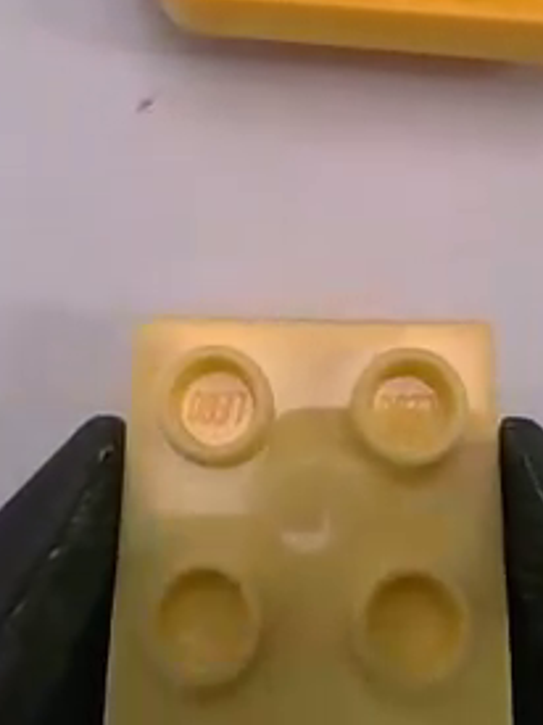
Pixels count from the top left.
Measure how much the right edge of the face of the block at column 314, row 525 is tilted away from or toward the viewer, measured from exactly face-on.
toward the viewer by 1°
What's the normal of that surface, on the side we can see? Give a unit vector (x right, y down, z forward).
x=-0.06, y=-0.12, z=-0.99
